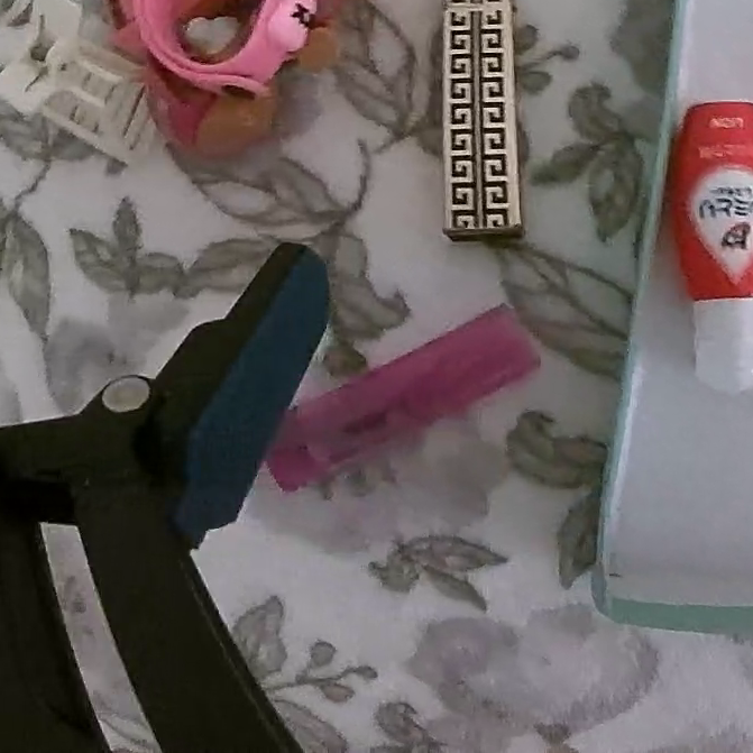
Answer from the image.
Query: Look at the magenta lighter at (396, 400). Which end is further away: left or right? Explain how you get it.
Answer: Ends: right (527, 331); left (263, 463)
Axis, left to right (right, down, forward): [0.86, -0.46, -0.20]
Result: The left end
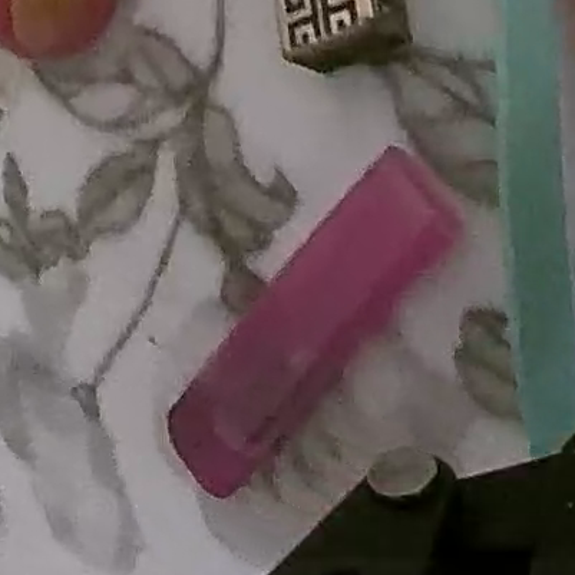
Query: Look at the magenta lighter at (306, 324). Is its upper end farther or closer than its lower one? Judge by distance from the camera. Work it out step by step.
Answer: Ends: upper (433, 177); lower (189, 474)
Axis, lower to upper (right, down, forward): [0.60, -0.67, -0.44]
Result: Closer
